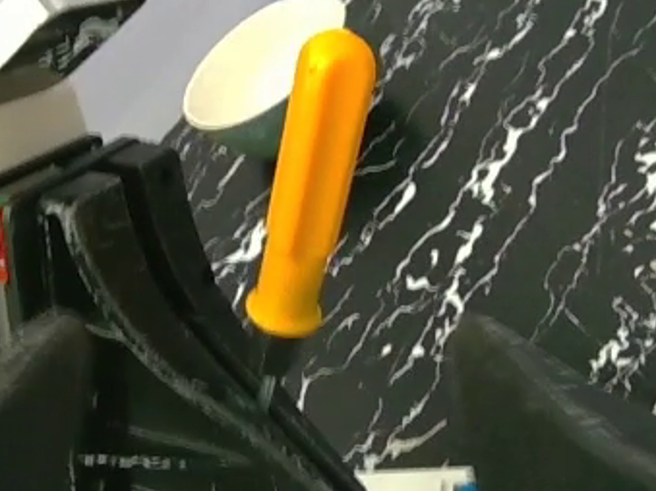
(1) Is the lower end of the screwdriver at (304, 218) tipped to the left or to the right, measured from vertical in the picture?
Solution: left
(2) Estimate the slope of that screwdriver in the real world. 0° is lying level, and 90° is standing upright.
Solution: 47 deg
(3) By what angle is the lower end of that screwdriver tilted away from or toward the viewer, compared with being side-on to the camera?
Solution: away by 31 deg
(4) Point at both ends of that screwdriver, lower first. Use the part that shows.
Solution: (266, 405) and (343, 29)
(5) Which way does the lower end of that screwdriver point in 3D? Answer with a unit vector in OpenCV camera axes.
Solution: [-0.19, 0.84, 0.51]
